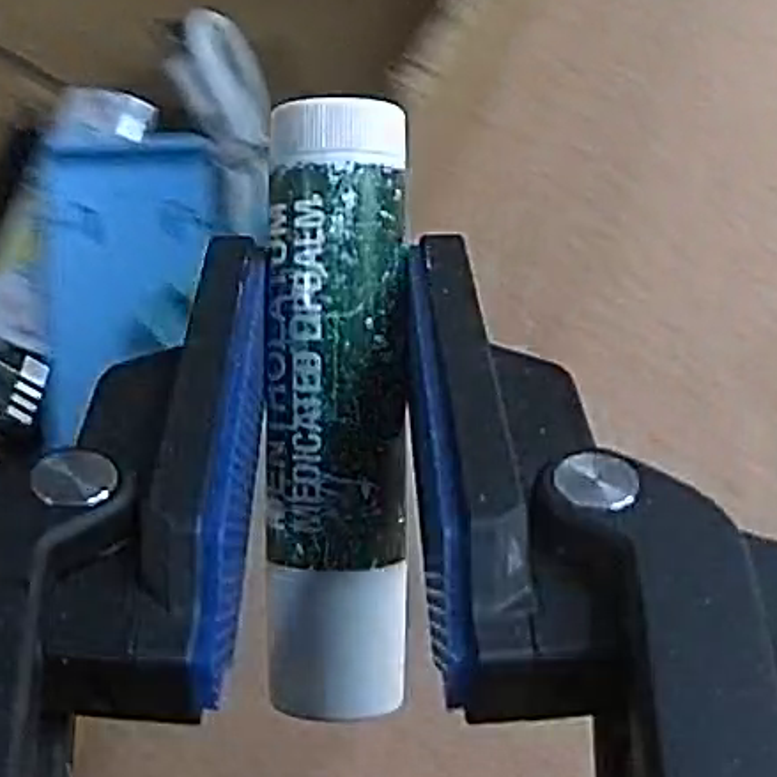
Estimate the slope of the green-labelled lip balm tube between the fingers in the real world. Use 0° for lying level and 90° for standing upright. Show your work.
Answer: Ends: upper x=338, y=98; lower x=344, y=719
Axis, lower to upper (right, down, forward): x=-0.01, y=-0.99, z=-0.13
Up: x=-0.14, y=-0.25, z=-0.96
Result: 22°
